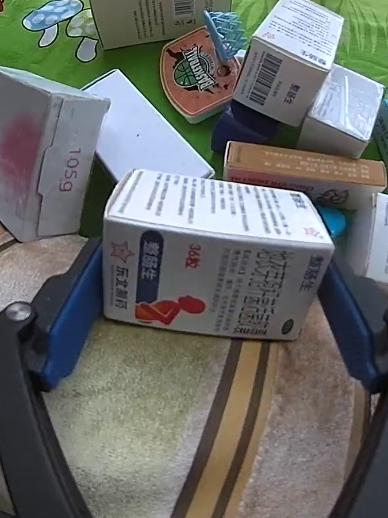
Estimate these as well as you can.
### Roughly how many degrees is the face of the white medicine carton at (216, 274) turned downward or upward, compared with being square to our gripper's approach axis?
0 degrees

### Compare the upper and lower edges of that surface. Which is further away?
Lower

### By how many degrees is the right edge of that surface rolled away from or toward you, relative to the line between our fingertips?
0 degrees

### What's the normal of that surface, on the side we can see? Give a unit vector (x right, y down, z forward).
x=-0.05, y=0.55, z=-0.84

